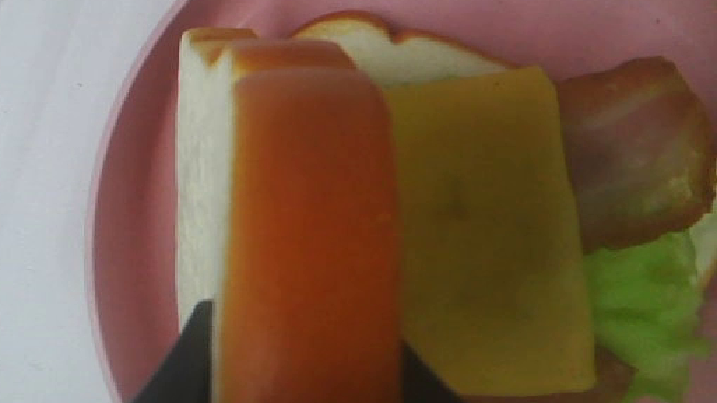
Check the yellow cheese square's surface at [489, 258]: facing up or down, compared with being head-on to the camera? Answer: Down.
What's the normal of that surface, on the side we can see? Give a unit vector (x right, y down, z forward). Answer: (-0.11, 0.10, -0.99)
